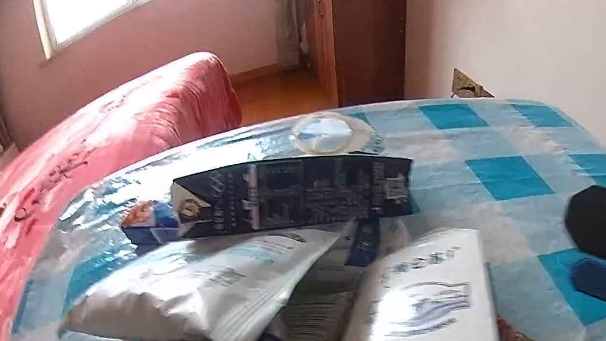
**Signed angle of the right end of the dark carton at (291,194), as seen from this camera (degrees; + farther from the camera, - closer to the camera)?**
8

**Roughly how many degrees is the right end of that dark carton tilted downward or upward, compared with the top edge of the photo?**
6° up

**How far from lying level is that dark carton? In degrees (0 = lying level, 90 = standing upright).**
12°

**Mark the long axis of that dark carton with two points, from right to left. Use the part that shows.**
(413,187) and (171,211)

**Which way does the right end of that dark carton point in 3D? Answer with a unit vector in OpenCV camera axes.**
[0.99, -0.05, 0.16]

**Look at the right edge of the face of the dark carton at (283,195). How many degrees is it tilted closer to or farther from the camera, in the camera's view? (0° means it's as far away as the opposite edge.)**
7° farther

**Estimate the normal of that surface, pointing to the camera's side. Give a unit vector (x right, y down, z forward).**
[0.16, 0.06, -0.99]

